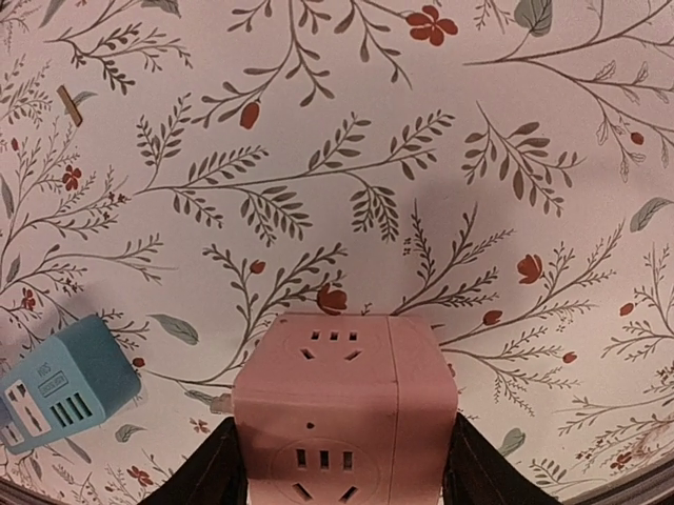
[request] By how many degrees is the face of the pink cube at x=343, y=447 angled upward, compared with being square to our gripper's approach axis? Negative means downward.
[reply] 22
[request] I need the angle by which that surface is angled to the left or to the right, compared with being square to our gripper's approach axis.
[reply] 2° to the left.
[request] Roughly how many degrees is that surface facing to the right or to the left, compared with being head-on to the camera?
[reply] 2° to the left.
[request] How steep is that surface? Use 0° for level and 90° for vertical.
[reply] 8°.
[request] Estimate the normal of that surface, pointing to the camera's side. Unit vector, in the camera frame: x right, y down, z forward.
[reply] [-0.04, 0.06, -1.00]
